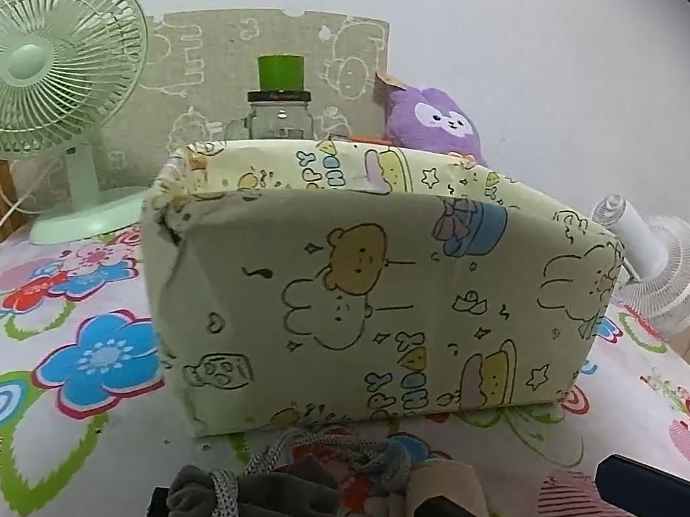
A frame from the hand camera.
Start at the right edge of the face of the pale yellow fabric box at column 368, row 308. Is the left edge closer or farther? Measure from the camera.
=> closer
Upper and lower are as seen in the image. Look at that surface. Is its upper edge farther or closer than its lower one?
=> closer
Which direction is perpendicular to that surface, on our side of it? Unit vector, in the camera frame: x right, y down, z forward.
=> [0.31, 0.40, -0.86]
